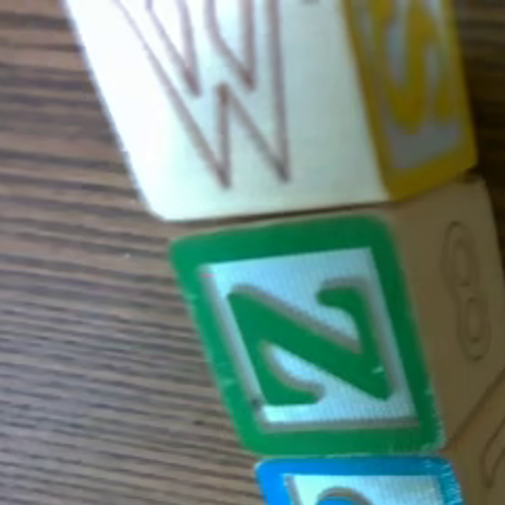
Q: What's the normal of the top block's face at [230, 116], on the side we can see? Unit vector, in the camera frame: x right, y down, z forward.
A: x=-0.55, y=0.28, z=-0.79
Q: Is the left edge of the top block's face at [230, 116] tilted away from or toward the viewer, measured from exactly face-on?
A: away from the viewer
